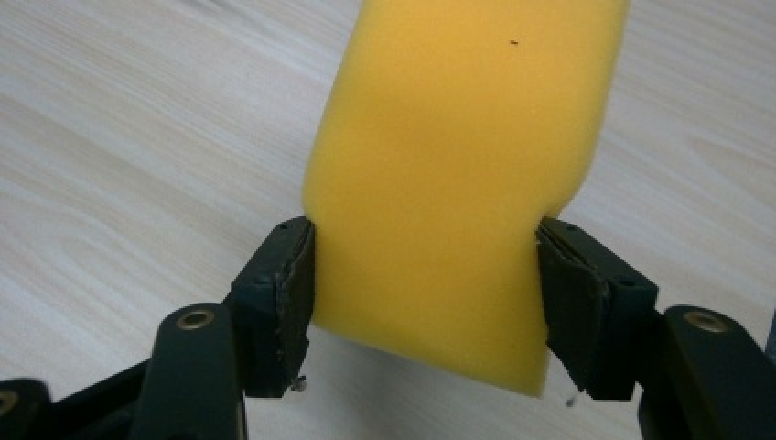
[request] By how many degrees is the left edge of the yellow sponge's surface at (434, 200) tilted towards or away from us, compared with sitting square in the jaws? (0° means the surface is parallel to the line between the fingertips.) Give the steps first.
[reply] Normal (right, down, forward): (-0.08, -0.03, -1.00)
Line between the fingertips: (1.00, 0.01, 0.01)
Result: Away by 5 degrees
